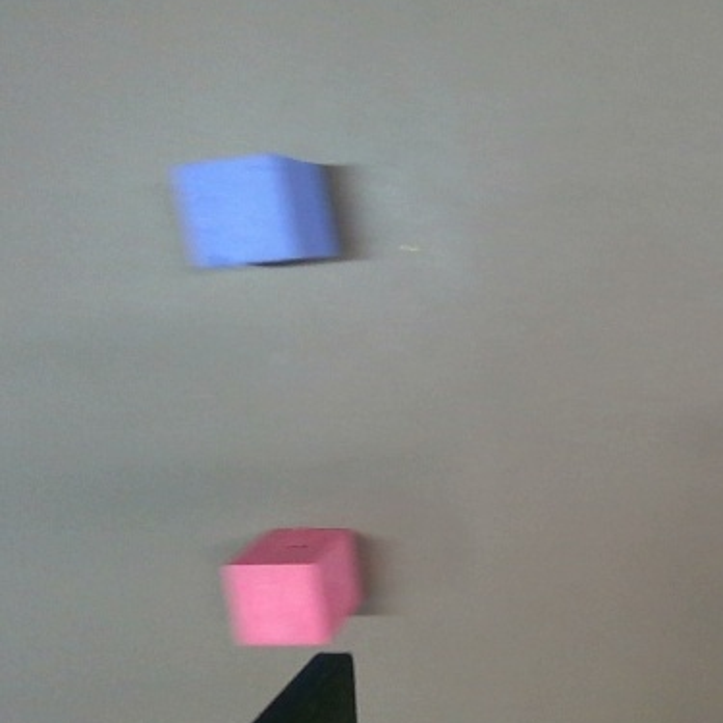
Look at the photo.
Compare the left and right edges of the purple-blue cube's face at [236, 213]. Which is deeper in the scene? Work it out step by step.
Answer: Normal (right, down, forward): [-0.35, 0.20, -0.92]
Result: the left edge
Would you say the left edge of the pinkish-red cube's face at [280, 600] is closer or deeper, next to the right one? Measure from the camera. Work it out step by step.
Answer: Normal (right, down, forward): [-0.38, 0.17, -0.91]
Result: deeper
